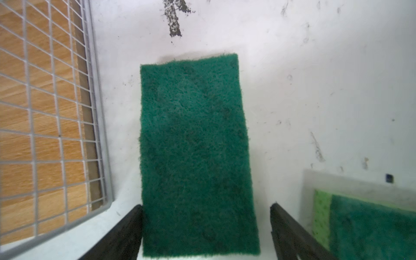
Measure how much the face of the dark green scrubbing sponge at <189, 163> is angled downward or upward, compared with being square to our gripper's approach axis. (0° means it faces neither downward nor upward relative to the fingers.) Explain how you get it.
Normal (right, down, forward): [-0.05, -0.13, -0.99]
Fingers: [-0.01, -0.46, 0.89]
Result: Upward by 35 deg
